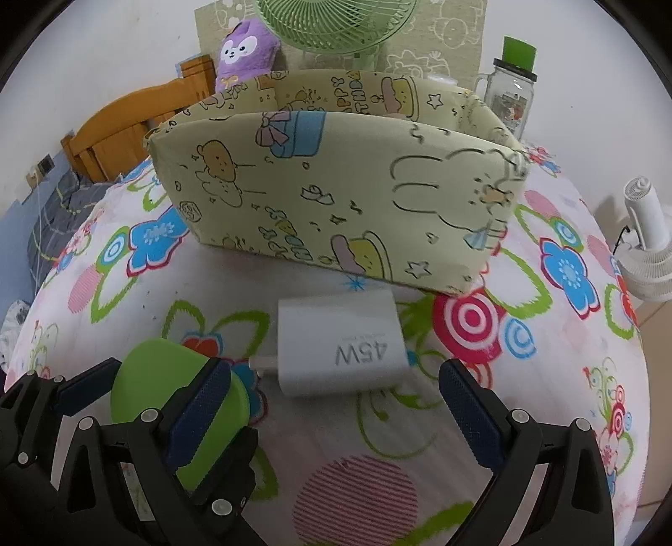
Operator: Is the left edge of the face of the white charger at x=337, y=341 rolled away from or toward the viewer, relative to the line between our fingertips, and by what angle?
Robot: 2° away
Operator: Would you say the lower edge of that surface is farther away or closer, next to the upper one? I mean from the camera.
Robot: closer
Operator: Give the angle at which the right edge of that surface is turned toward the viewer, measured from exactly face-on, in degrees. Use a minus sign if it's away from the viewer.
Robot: 2
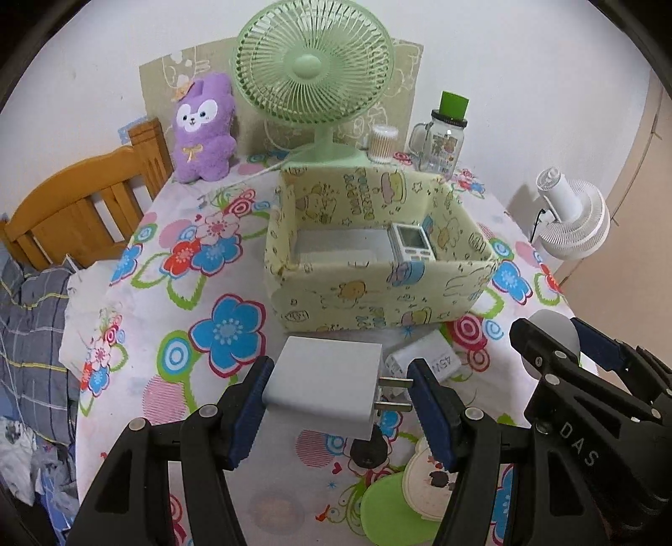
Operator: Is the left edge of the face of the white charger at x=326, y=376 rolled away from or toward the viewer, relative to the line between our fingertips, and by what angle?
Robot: 6° away
